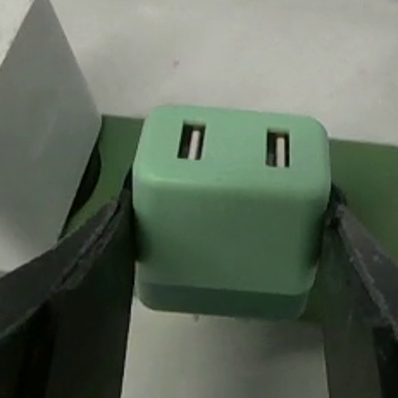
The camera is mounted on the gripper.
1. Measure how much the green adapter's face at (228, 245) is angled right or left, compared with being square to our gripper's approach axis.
1° left
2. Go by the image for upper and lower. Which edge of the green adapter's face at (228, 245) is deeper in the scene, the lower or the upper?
the lower edge
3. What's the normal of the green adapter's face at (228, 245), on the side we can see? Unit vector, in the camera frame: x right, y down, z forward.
[-0.09, 0.68, -0.73]
